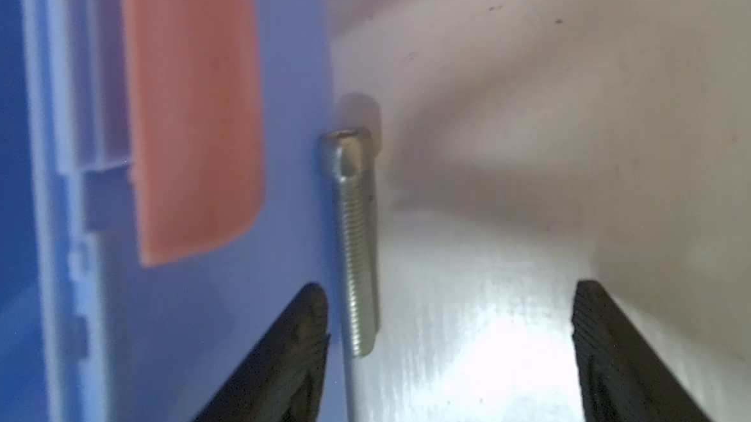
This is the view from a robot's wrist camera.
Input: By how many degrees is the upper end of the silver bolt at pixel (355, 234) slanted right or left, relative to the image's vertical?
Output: left by 5°
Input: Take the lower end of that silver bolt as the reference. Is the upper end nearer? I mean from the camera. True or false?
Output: true
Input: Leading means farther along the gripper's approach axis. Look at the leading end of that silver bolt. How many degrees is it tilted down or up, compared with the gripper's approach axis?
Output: up by 67°
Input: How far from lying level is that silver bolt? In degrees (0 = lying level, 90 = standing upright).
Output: 3°
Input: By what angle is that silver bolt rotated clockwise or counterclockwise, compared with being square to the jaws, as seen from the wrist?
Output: counterclockwise by 5°
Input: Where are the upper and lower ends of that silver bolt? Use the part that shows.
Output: (346, 129) and (366, 355)
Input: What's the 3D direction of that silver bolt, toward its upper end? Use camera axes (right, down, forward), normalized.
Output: x=-0.11, y=-0.93, z=-0.36
